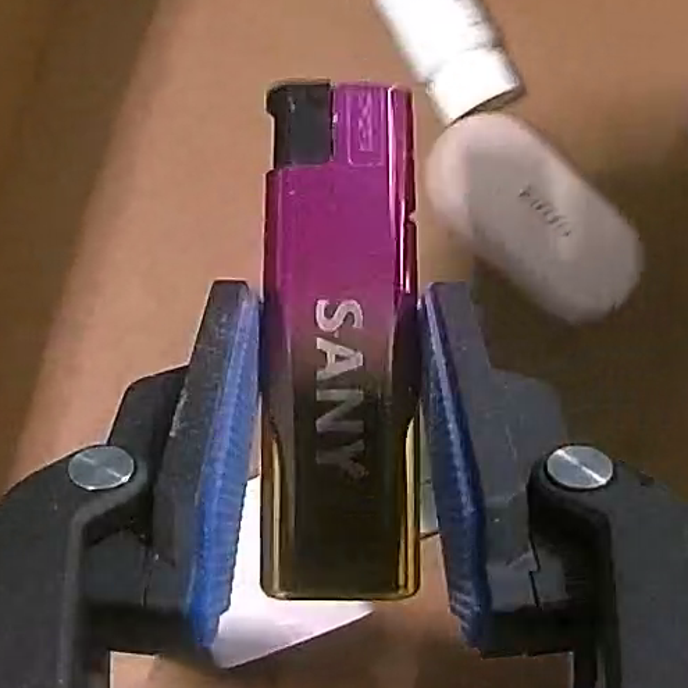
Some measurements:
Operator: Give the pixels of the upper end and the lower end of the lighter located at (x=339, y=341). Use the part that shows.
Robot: (x=339, y=82) and (x=339, y=598)
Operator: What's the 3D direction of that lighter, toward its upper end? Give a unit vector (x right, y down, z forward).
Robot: (0.00, -0.99, -0.14)
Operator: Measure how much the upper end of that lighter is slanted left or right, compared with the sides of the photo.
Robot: 0°
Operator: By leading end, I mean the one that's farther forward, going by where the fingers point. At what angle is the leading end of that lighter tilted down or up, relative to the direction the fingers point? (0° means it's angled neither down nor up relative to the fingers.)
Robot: up by 65°
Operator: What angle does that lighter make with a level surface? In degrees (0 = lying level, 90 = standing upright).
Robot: 9°
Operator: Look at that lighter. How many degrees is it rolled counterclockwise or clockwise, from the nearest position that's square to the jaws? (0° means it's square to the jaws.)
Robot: 0°
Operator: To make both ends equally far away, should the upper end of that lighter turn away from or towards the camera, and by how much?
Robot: turn it away from the camera by 9°
